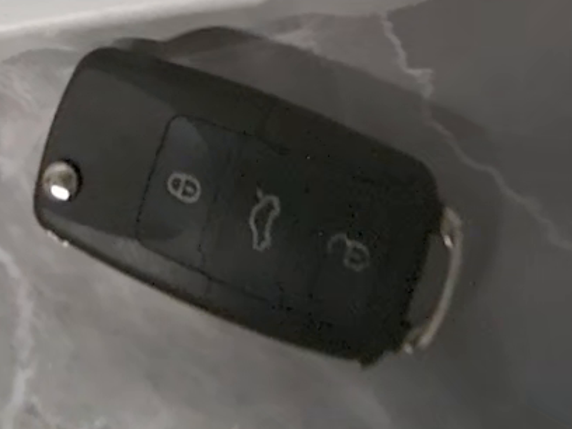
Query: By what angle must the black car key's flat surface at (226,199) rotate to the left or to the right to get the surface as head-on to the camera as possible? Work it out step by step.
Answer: Normal (right, down, forward): x=-0.11, y=-0.02, z=-0.99
Result: Turn it right by 10 degrees.
